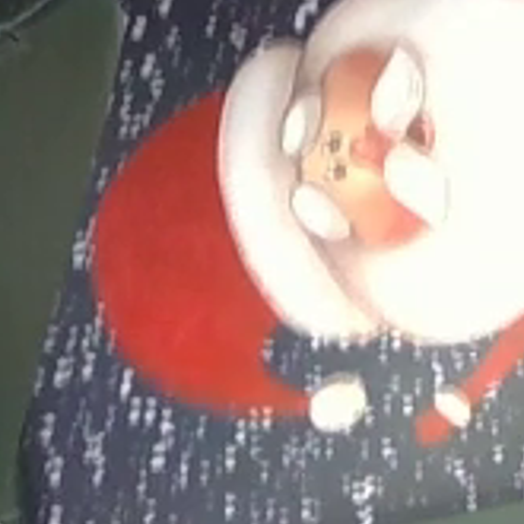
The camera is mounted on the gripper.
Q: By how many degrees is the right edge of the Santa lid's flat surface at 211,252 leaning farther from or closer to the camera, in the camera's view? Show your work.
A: Normal (right, down, forward): (0.10, 0.55, -0.83)
Result: Farther from the camera by 5°
